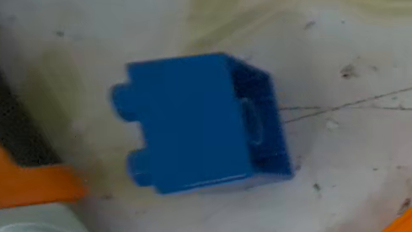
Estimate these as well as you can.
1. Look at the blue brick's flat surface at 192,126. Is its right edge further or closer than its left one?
closer
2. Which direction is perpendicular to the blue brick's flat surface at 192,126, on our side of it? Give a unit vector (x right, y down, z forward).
(-0.37, -0.09, -0.92)
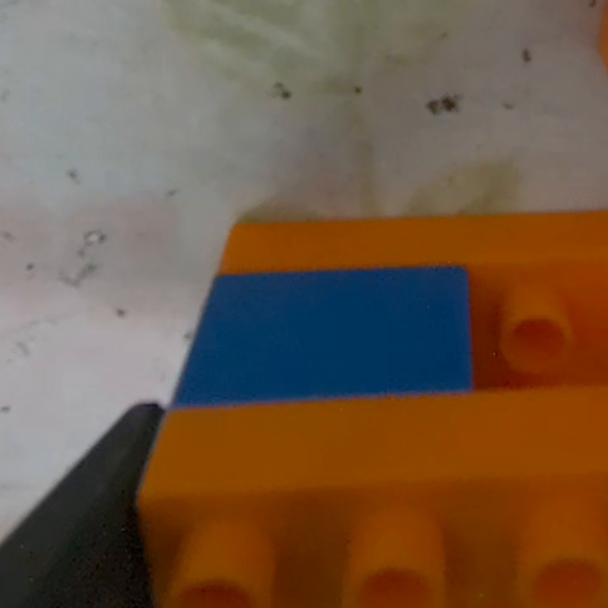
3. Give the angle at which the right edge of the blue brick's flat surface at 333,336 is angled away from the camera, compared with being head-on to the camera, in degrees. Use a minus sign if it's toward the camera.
-8
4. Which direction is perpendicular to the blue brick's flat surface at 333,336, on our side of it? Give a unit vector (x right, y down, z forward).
(-0.11, -0.75, -0.65)
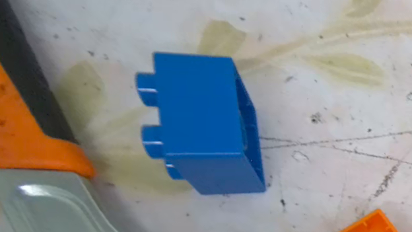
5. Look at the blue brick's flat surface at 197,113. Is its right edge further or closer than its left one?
closer
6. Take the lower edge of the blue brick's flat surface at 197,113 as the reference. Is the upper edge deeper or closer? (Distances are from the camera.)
deeper
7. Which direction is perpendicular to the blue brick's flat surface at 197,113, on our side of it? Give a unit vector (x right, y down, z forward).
(-0.23, -0.44, -0.87)
